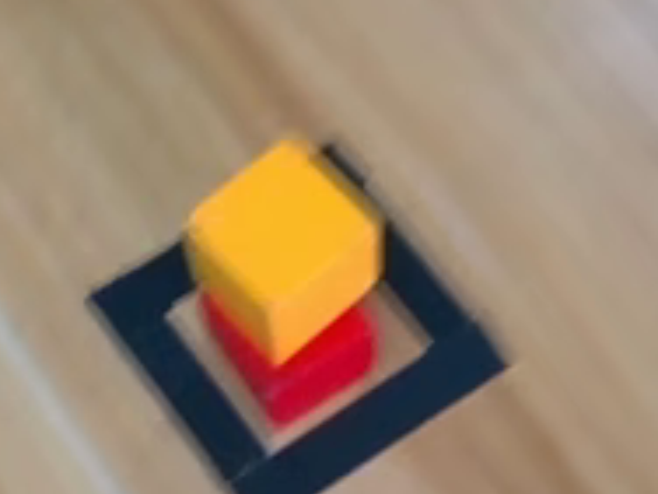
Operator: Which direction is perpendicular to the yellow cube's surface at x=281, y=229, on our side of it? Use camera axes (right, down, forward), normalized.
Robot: [-0.04, -0.47, -0.88]
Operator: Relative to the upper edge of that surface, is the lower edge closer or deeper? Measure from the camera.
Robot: closer
